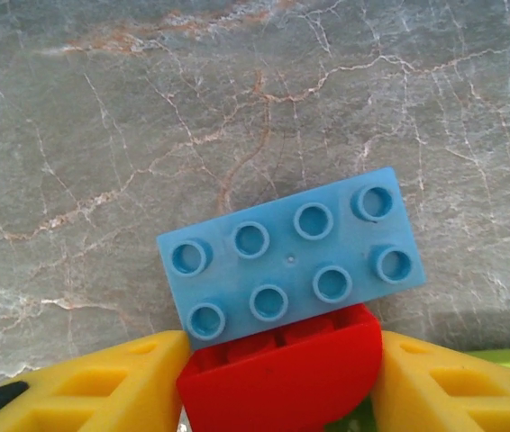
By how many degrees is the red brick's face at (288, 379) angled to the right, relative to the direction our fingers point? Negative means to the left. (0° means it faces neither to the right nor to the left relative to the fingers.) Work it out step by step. Normal (right, down, forward): [-0.04, -0.05, -1.00]
Fingers: [0.06, -0.43, 0.90]
Result: 2
